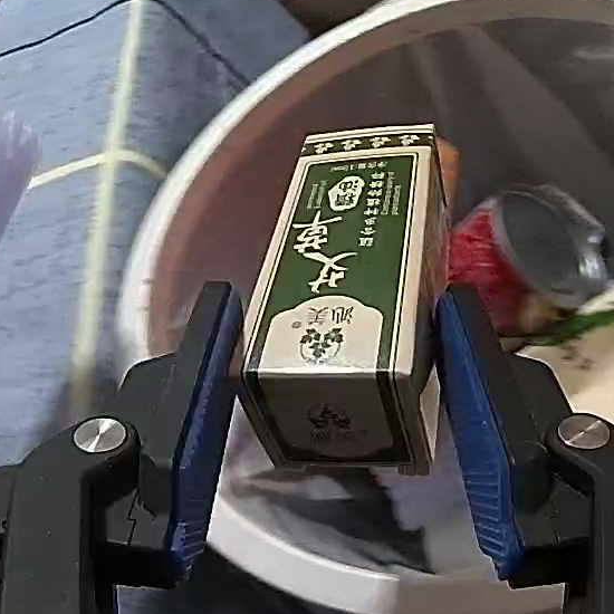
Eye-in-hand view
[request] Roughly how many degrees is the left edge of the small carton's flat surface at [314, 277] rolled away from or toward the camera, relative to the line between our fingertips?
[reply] away from the camera by 13 degrees
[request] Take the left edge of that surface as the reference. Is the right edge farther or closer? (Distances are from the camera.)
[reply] closer
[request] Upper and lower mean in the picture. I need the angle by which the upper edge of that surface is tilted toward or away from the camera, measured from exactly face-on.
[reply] away from the camera by 48 degrees
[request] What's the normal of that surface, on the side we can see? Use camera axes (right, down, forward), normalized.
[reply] x=-0.24, y=-0.69, z=-0.68
